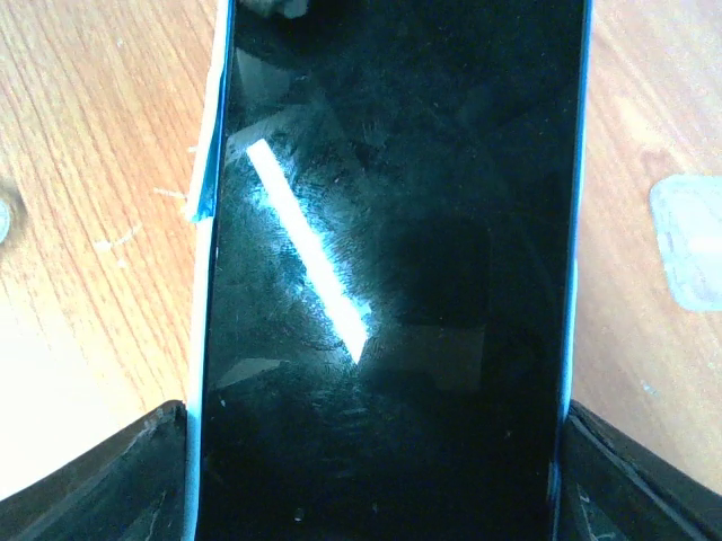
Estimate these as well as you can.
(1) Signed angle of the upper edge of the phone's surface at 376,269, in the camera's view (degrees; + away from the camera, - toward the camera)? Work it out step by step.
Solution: Normal (right, down, forward): x=0.00, y=0.00, z=-1.00
Result: 0
